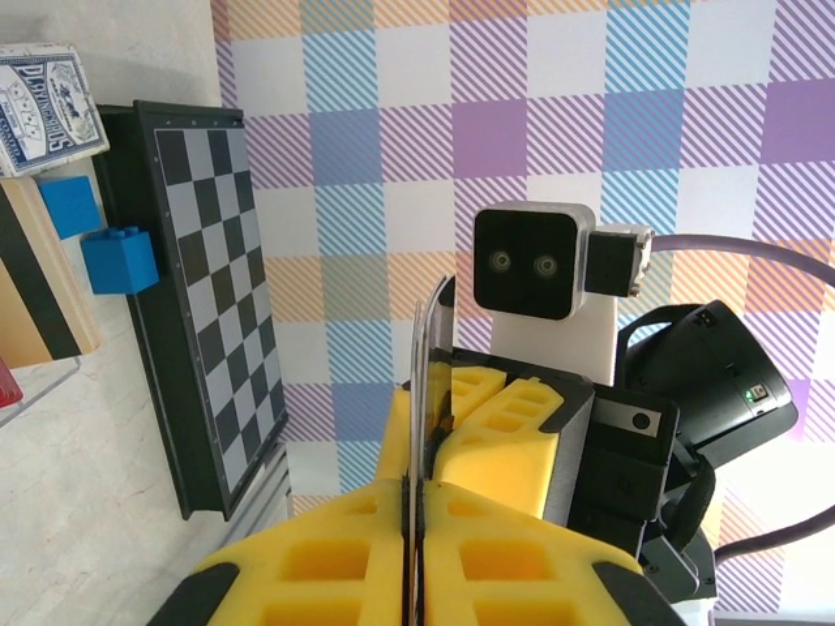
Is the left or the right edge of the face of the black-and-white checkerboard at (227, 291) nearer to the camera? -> Left
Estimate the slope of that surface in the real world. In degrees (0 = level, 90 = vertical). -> 0°
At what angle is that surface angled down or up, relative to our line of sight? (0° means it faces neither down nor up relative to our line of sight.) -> 5° up
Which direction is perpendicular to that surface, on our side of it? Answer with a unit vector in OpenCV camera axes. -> (1.00, -0.02, -0.09)
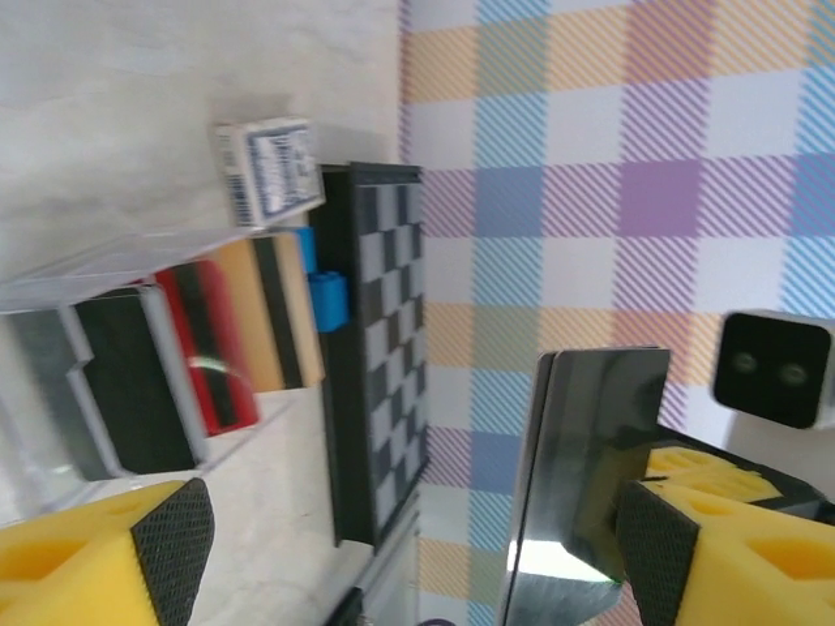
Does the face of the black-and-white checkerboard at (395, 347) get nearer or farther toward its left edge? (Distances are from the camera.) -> Nearer
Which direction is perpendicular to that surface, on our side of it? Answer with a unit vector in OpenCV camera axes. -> (0.95, 0.04, -0.31)
